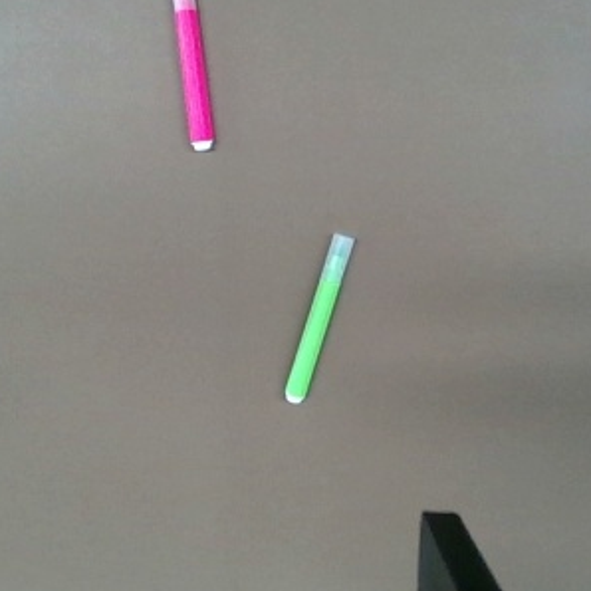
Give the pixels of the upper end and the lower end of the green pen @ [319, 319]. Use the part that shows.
[345, 235] and [292, 403]
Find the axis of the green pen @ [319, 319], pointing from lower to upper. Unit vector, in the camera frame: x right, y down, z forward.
(0.29, -0.94, -0.20)
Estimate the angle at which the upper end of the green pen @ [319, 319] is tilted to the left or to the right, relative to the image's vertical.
17 degrees to the right
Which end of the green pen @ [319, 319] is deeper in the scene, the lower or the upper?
the lower end
